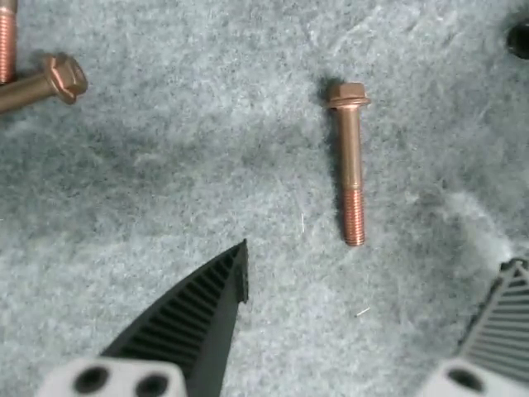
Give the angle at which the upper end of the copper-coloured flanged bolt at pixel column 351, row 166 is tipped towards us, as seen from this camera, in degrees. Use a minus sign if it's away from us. 6
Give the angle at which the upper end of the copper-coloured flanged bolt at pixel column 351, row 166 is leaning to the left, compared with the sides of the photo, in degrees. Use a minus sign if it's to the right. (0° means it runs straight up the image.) 3
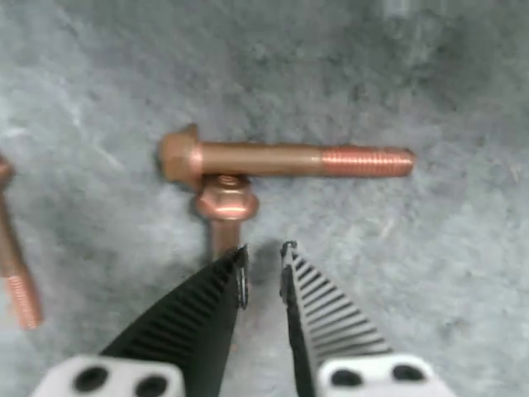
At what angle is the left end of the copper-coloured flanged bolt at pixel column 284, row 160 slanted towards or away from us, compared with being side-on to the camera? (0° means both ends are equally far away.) Towards us by 5°
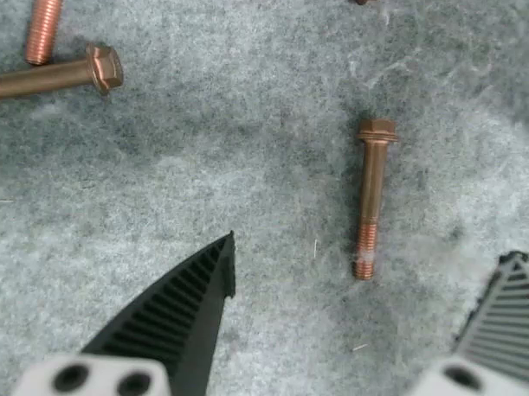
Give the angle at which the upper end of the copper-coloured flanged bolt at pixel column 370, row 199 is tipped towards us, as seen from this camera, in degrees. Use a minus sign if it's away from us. 7
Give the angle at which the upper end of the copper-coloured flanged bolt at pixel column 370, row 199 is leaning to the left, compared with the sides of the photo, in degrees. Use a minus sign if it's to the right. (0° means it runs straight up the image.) -6
